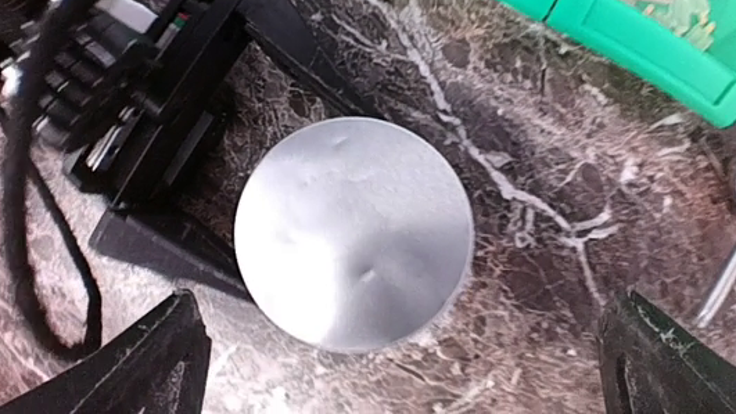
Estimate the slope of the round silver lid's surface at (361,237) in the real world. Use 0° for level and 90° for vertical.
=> 3 degrees
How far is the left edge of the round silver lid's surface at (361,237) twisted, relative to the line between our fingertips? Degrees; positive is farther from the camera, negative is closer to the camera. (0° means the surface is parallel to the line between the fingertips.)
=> -2
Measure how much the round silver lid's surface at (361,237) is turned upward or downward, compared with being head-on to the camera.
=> Upward by 2 degrees
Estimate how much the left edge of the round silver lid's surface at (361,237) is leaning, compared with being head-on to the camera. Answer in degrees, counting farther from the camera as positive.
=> 3
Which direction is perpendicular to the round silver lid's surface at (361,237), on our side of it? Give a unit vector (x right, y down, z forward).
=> (-0.04, -0.10, -0.99)
